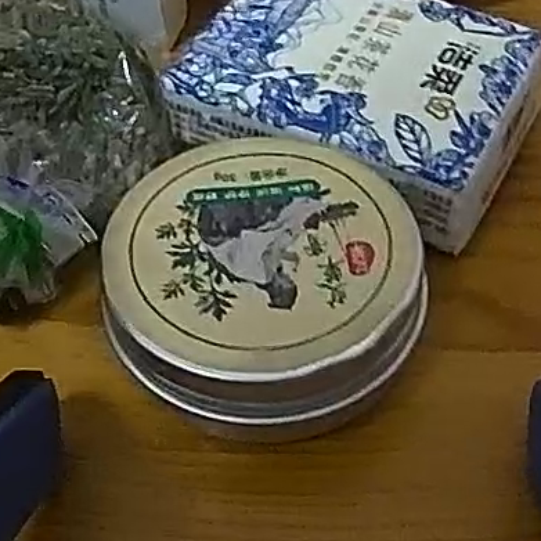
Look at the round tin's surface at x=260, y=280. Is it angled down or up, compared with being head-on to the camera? Up.
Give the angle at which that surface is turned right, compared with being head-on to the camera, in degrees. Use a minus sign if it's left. -2
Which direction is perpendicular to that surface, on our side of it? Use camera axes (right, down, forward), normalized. x=-0.02, y=-0.63, z=-0.78
